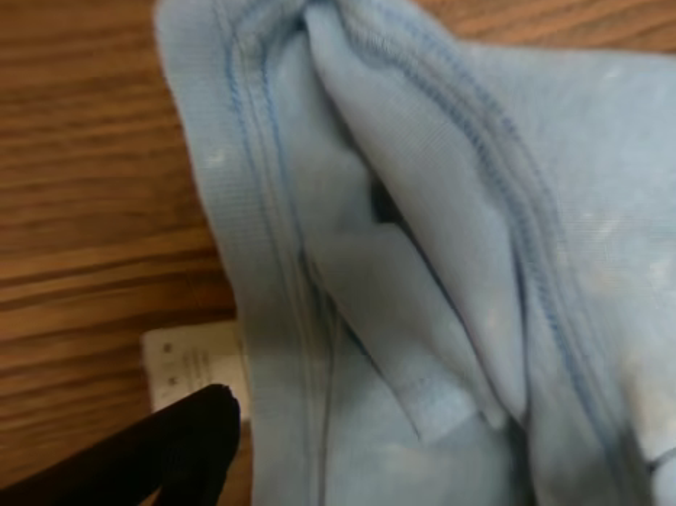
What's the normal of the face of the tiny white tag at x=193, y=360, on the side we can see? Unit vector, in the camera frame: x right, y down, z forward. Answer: x=-0.14, y=0.06, z=-0.99
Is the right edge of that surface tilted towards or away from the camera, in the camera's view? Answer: Towards
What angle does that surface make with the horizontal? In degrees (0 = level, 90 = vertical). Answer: 0 degrees
